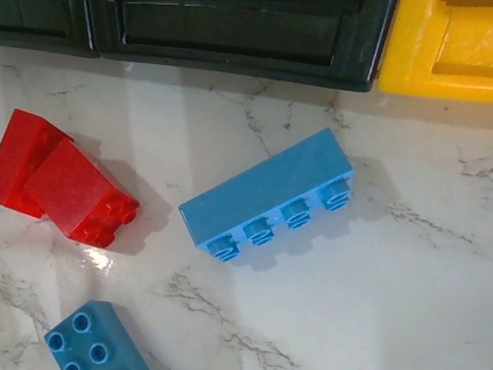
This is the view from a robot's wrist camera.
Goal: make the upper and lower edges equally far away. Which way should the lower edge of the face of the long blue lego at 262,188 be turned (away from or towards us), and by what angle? turn it away from us by 17 degrees
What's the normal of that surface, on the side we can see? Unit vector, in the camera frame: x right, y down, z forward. x=-0.18, y=-0.29, z=-0.94
